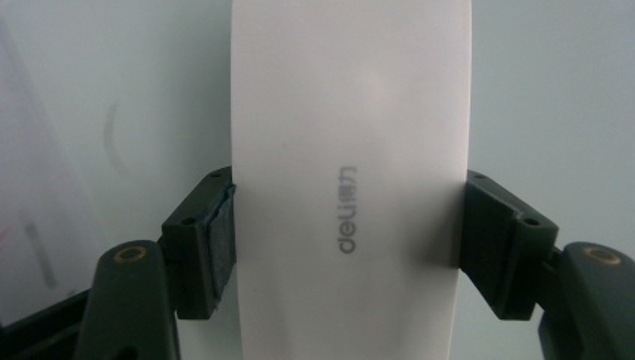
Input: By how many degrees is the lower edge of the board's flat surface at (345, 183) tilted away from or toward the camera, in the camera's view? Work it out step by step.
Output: Normal (right, down, forward): (-0.02, 0.10, -1.00)
Result: away by 6 deg
